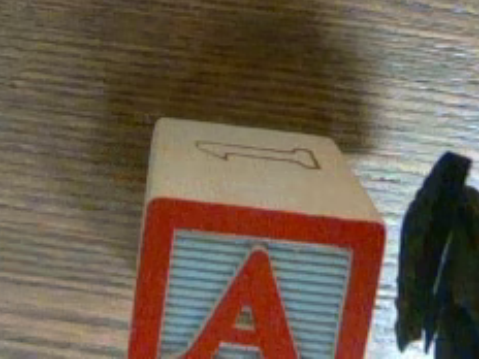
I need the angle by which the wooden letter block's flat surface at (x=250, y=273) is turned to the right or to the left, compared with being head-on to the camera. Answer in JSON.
{"direction": "right", "degrees": 5}
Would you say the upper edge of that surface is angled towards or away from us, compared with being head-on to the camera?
towards
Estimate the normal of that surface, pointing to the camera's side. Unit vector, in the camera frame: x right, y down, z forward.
(0.07, 0.40, -0.91)
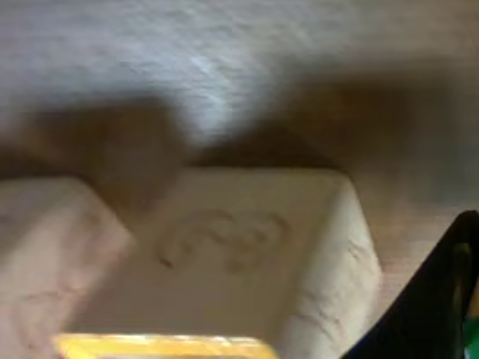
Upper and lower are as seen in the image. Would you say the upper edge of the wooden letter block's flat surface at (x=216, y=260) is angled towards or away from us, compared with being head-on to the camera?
away
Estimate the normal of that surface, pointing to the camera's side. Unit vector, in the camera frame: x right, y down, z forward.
(-0.30, -0.68, -0.67)
